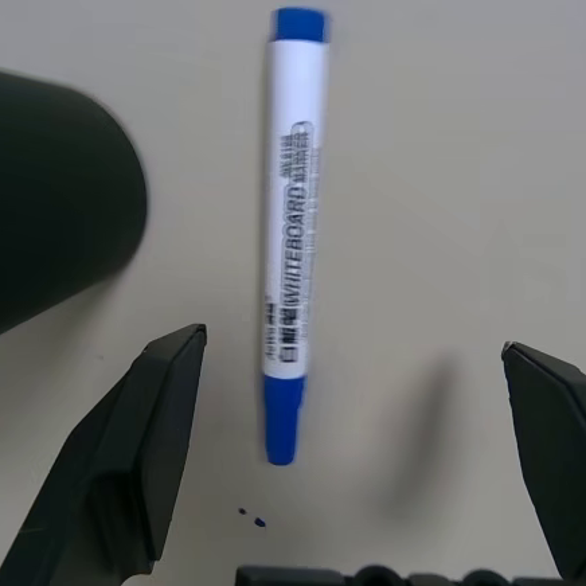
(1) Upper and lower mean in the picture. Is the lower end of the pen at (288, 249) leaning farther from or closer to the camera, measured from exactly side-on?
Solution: Farther.
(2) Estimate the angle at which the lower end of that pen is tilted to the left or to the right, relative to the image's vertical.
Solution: Left by 3 deg.
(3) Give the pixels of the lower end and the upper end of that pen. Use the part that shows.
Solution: (278, 465) and (299, 7)
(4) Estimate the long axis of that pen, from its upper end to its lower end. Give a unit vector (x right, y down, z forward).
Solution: [-0.05, 0.96, 0.29]
